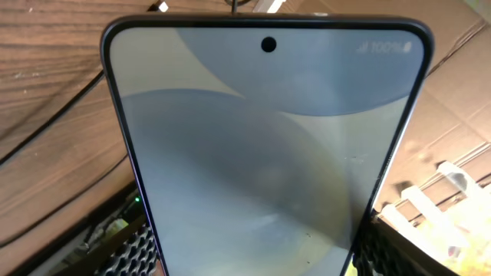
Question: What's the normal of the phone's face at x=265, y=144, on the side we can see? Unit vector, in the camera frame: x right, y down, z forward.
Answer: x=-0.01, y=0.48, z=-0.88

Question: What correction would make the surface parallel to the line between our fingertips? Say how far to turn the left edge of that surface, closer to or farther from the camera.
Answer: 0 deg

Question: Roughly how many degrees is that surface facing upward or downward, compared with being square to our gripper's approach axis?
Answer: down by 3 deg

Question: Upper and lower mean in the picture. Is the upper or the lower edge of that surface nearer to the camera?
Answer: upper

